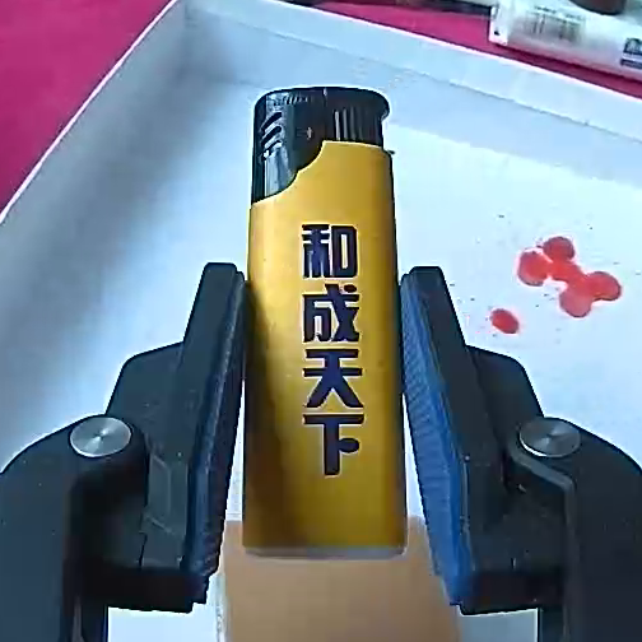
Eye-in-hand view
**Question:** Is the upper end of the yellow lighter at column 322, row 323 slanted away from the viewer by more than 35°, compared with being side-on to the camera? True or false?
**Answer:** False.

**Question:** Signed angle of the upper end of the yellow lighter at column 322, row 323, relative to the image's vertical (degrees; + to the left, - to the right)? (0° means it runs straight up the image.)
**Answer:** 2

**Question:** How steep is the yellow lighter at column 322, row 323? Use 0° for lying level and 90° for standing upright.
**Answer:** 20°.

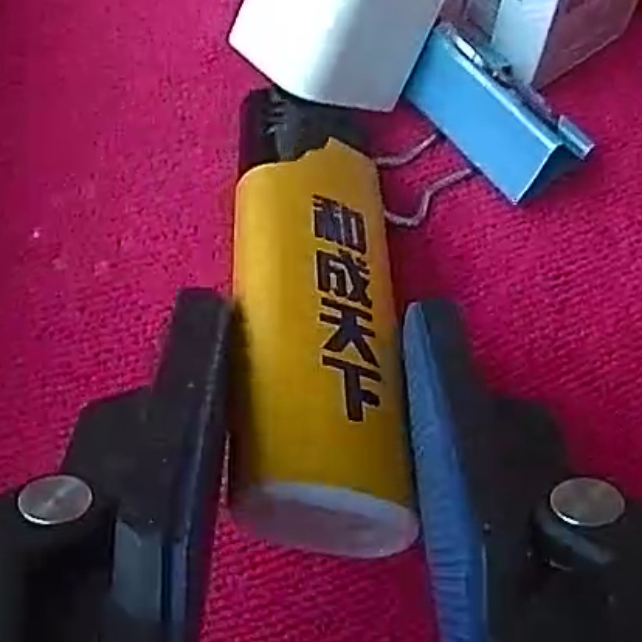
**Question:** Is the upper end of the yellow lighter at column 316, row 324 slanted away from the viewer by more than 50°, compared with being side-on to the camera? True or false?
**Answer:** False.

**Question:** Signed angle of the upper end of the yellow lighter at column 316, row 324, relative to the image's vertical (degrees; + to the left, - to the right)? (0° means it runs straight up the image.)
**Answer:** 5

